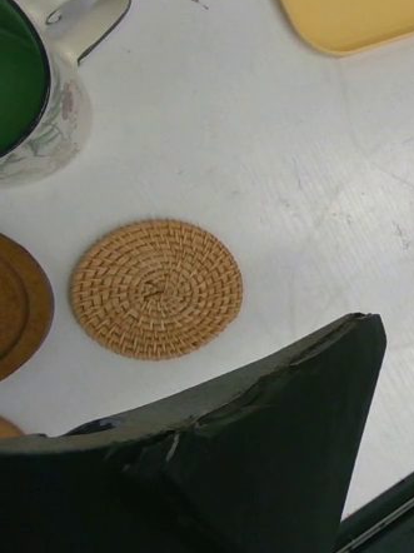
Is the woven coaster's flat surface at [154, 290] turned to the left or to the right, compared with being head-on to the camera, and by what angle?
To the left by 4°
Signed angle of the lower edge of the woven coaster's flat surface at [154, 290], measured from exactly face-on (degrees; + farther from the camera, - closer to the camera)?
5
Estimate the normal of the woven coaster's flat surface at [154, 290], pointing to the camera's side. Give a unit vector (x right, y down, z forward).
x=0.00, y=0.07, z=-1.00
